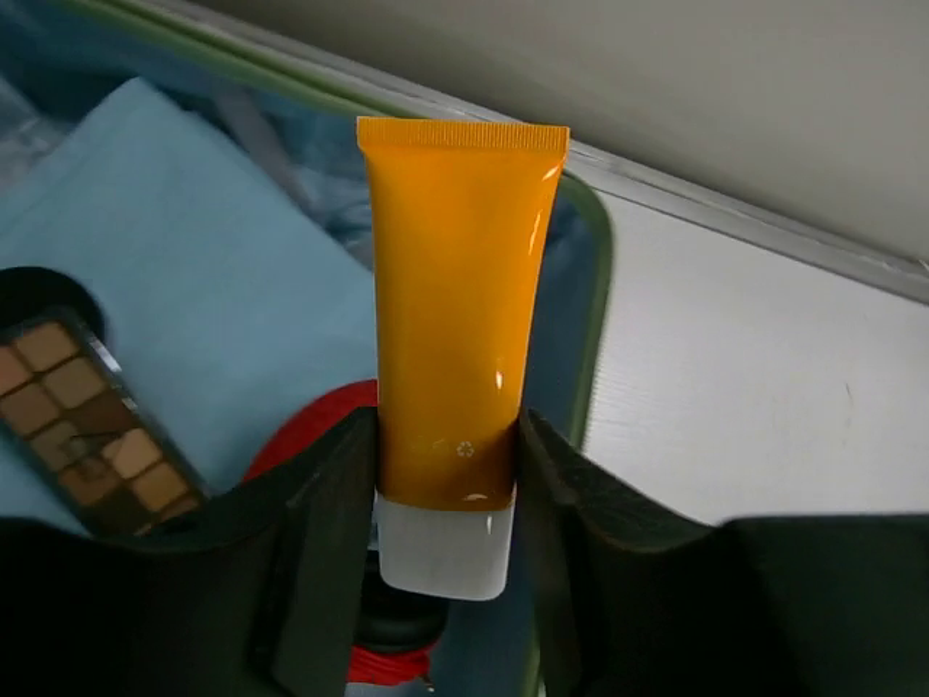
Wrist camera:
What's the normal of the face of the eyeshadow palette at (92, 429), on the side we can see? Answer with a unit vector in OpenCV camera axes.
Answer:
[0.43, -0.06, -0.90]
